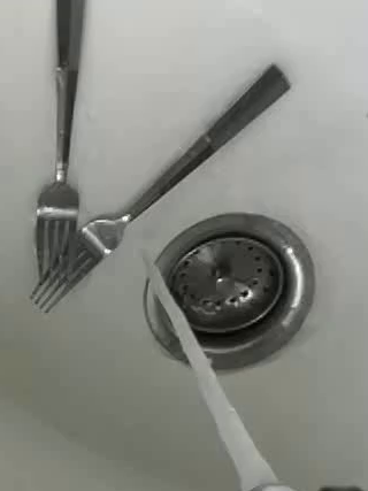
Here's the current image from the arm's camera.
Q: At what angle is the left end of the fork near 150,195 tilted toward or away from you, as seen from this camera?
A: 3° toward me
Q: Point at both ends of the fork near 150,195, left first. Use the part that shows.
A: 33,300 and 284,75
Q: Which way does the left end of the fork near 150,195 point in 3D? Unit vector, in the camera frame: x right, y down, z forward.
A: (-0.75, 0.66, -0.04)
